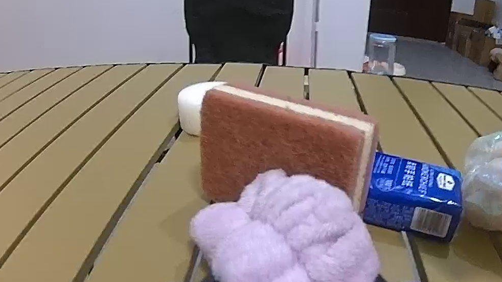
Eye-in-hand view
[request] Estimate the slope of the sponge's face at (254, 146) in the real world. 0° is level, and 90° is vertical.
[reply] 88°
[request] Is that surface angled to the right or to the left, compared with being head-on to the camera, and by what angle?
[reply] left by 37°
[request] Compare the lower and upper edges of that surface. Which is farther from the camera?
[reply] lower
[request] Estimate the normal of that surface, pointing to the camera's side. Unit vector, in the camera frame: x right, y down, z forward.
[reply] (-0.58, 0.32, -0.75)
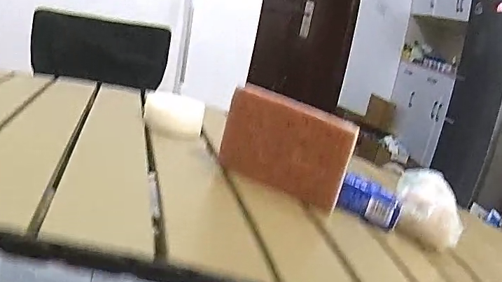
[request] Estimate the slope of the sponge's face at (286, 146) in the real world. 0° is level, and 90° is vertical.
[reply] 89°
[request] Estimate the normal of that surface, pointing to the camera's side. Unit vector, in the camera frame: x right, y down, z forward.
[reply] (-0.25, 0.09, -0.96)
